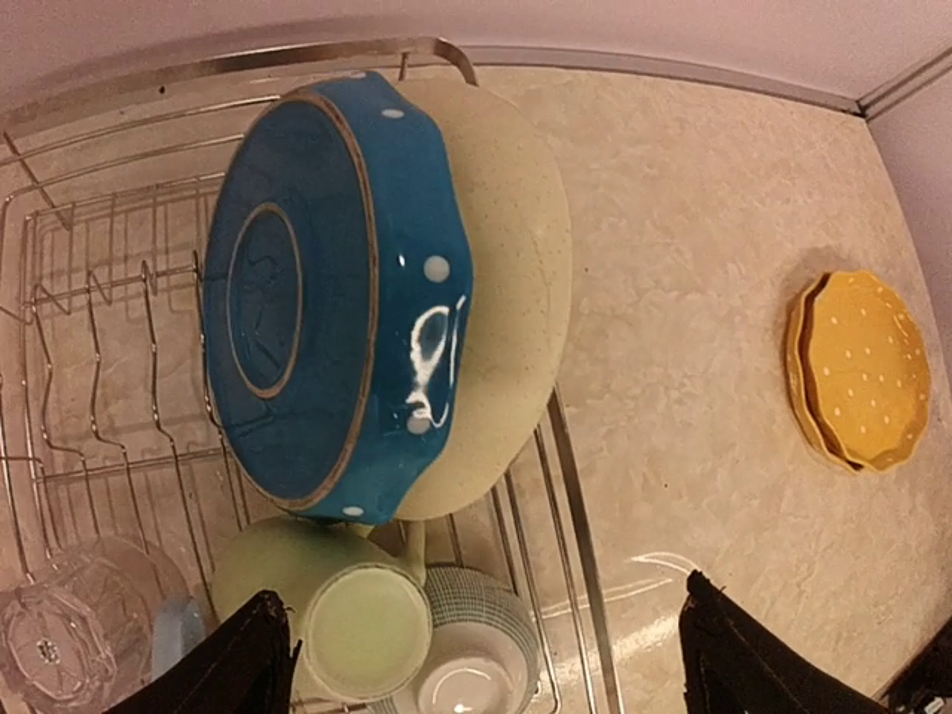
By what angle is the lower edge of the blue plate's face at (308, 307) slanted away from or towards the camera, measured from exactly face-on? 0 degrees.
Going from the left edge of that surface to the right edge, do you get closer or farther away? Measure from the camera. Closer.
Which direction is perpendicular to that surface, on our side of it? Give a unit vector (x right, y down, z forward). [-0.69, 0.06, -0.73]
